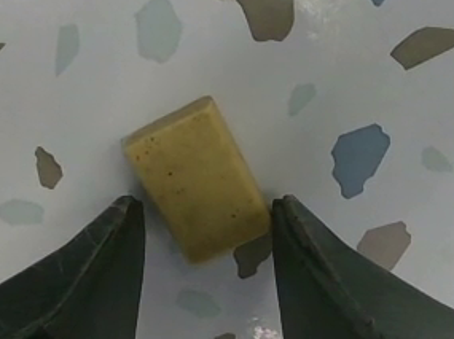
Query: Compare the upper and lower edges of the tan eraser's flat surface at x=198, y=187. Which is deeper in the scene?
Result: lower
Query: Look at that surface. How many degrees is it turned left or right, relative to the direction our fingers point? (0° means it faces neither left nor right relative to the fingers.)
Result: left by 3 degrees
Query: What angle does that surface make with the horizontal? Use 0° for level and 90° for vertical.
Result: 4 degrees
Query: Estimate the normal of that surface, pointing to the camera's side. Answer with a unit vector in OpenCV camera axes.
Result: [-0.01, 0.27, -0.96]
